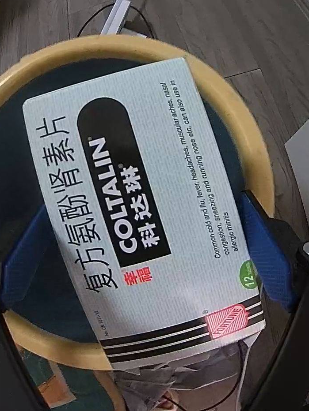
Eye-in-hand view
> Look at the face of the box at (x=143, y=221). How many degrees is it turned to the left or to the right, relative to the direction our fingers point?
2° right
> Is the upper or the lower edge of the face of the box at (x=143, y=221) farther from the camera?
lower
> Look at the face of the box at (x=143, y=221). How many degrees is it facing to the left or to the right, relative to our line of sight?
1° right
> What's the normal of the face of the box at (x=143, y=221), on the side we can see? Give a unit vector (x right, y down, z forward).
(0.07, 0.11, -0.99)
